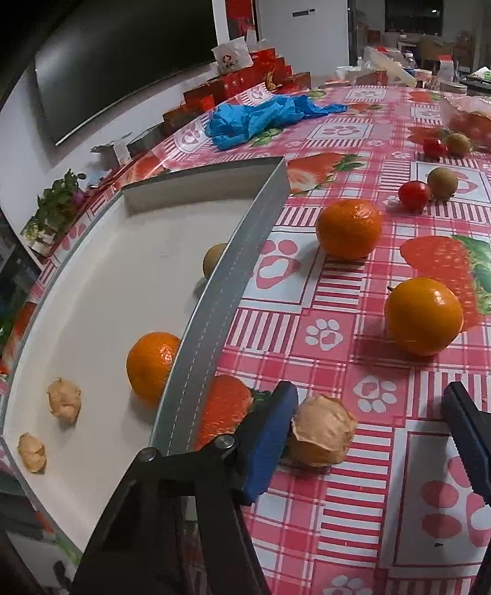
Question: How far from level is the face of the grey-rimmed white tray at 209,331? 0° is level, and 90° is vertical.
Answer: 86°

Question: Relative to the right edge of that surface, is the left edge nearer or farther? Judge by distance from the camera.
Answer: Nearer

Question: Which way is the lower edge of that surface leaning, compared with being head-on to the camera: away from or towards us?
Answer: Away

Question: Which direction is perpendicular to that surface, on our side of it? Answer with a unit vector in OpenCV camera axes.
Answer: x=0.90, y=0.08, z=-0.42

